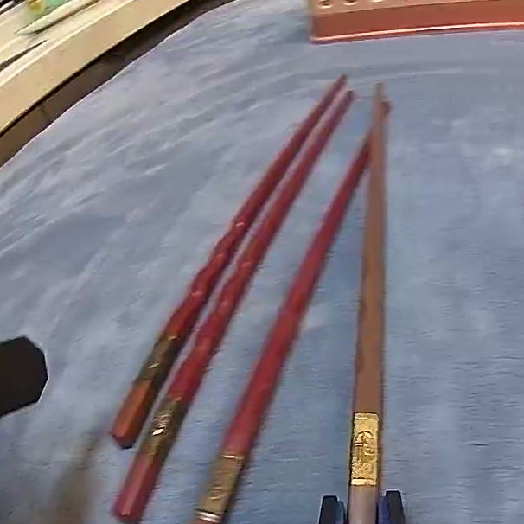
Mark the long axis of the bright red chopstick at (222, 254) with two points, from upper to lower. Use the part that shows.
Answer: (344, 75) and (116, 444)
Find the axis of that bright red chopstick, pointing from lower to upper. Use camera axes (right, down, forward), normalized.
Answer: [0.37, -0.68, 0.64]
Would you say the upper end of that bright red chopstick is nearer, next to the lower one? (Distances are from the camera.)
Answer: no
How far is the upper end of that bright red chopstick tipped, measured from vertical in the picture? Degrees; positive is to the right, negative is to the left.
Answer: 32
